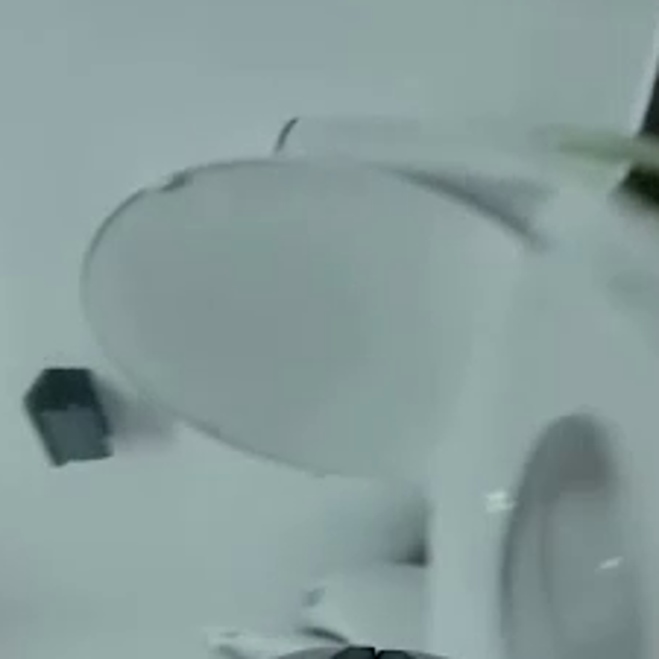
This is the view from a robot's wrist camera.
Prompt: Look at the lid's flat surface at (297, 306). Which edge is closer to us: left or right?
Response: The right edge.

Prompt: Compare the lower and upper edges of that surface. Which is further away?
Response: The lower edge.

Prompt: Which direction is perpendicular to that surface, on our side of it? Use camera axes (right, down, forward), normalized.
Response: (-0.25, 0.49, -0.84)

